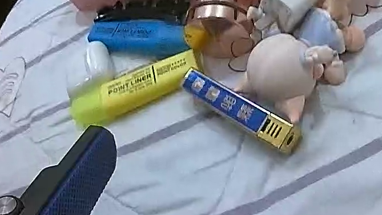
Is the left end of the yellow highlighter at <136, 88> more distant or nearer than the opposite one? More distant
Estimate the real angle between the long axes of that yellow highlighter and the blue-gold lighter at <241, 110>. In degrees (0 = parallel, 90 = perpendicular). 60°
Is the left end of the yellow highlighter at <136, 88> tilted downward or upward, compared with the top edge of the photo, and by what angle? 26° downward
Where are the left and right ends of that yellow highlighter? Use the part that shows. <72, 118> and <199, 58>
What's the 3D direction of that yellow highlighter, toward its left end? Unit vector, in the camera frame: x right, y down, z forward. x=-0.89, y=0.41, z=0.20
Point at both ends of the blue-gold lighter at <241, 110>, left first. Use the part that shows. <185, 75> and <297, 144>
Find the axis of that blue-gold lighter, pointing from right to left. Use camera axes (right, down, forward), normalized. x=-0.65, y=-0.46, z=0.60
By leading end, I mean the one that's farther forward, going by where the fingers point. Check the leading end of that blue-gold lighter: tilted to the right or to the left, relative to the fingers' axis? To the left
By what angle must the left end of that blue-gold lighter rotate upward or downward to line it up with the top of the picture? Turn it 32° downward
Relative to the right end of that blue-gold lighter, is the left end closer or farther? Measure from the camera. Farther
